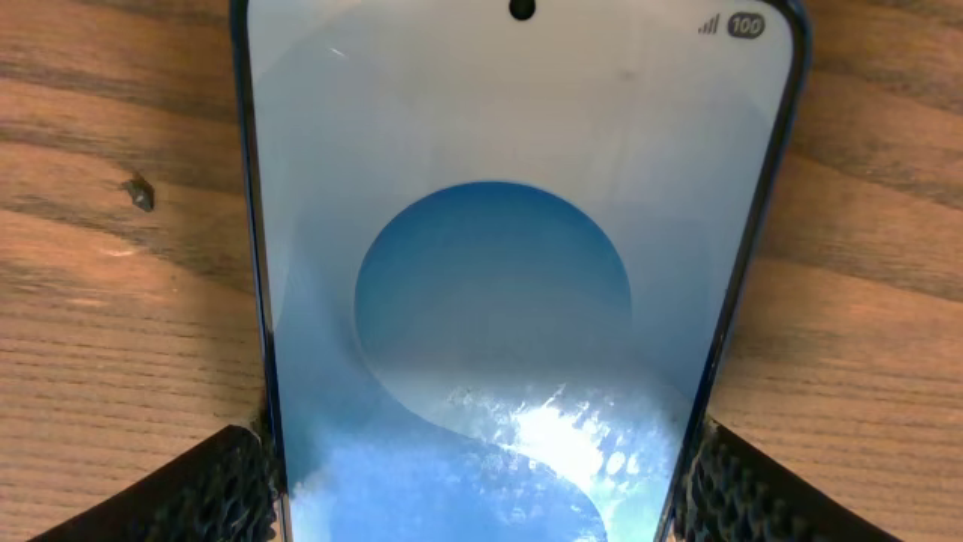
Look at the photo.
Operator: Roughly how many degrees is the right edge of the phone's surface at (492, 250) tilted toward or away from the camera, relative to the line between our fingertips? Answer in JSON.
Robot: {"direction": "none", "degrees": 0}
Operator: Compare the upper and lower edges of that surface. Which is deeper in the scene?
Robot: Lower.
